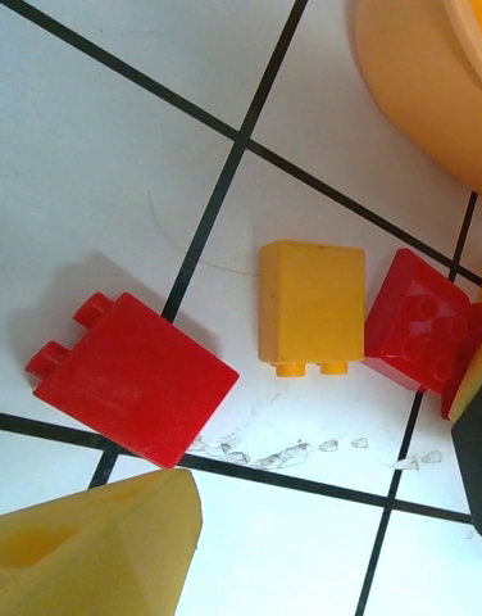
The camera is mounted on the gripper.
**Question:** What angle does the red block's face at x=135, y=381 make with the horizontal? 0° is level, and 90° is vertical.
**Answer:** 2°

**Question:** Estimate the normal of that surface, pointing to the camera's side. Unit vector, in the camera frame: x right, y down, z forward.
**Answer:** [0.30, -0.04, -0.95]

